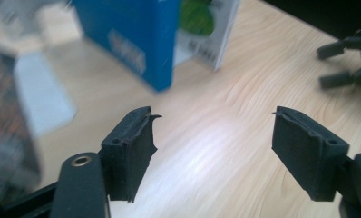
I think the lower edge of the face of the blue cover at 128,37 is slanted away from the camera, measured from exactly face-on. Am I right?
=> yes
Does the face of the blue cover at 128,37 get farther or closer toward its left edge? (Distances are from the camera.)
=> farther
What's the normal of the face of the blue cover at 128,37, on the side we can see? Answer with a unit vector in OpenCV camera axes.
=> x=-0.67, y=0.55, z=-0.49
